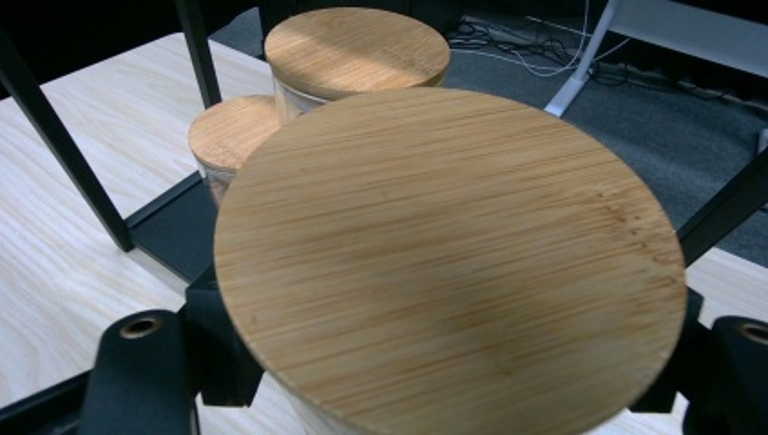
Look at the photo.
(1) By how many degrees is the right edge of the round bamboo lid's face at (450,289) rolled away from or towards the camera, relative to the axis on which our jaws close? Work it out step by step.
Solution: Normal (right, down, forward): [0.04, -0.62, -0.79]
Line between the fingertips: [1.00, 0.01, 0.01]
Result: 2 degrees away
